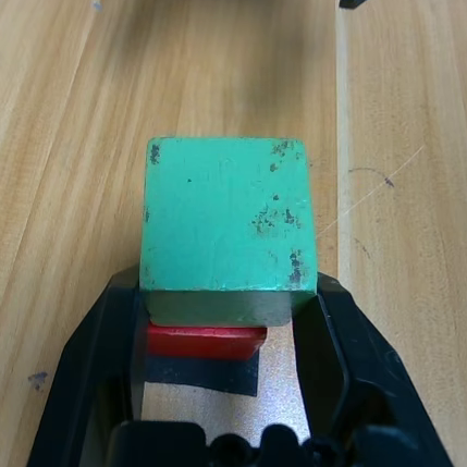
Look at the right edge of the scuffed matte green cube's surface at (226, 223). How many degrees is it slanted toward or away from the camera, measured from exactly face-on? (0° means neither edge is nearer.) away from the camera by 5°
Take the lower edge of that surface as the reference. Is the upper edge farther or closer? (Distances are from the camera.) farther
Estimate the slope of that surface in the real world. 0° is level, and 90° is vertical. 5°
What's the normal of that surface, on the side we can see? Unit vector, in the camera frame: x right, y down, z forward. [0.10, -0.38, -0.92]
